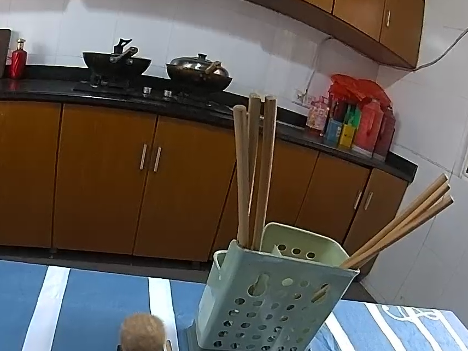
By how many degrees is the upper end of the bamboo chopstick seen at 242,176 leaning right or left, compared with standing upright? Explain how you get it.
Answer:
Ends: upper 239,105; lower 243,247
Axis, lower to upper (right, down, forward): [-0.02, -0.82, -0.57]
Up: [0.28, -0.93, -0.23]
Result: left by 16 deg
